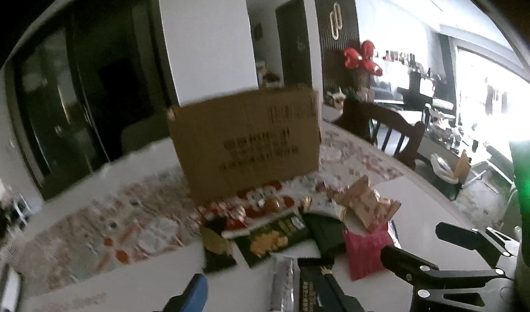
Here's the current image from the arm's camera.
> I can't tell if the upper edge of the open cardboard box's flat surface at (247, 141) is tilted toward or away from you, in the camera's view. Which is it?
toward
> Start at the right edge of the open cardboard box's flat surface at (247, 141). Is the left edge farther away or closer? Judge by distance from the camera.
closer
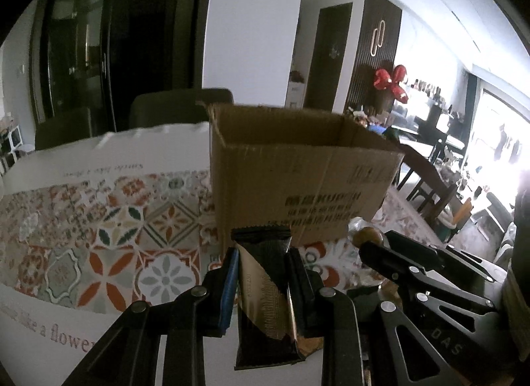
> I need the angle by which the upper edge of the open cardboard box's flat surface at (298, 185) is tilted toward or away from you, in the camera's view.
40° toward
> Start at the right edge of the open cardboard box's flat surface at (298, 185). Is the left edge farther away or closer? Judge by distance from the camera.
closer
